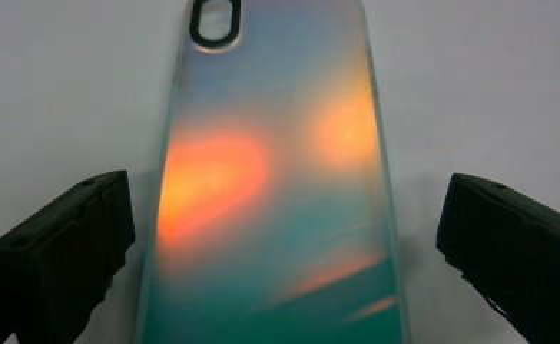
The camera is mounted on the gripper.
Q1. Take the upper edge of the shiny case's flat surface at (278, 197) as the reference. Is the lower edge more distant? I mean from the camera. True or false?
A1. False

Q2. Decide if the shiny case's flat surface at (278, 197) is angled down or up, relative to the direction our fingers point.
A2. Up

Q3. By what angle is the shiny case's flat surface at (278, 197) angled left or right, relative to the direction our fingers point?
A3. 0 degrees

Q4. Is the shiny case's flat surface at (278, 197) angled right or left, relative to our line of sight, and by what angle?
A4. Right by 4 degrees

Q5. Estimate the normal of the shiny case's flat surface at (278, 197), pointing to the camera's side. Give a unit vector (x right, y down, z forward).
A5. (0.07, -0.37, -0.93)

